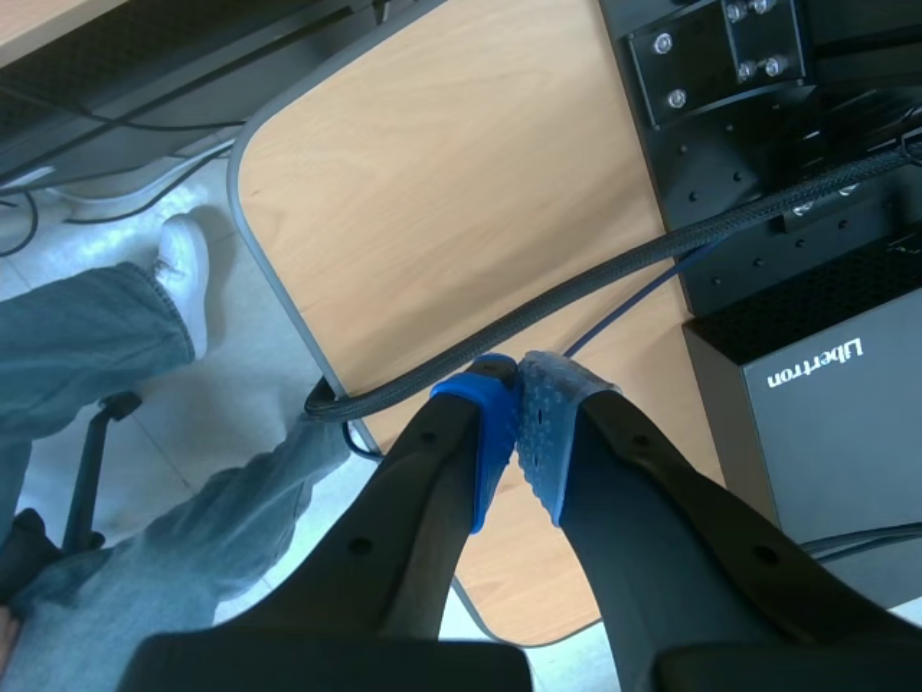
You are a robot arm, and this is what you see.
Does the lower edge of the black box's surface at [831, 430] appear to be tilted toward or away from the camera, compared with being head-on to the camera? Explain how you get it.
Normal (right, down, forward): x=0.09, y=0.34, z=-0.94
Result: away

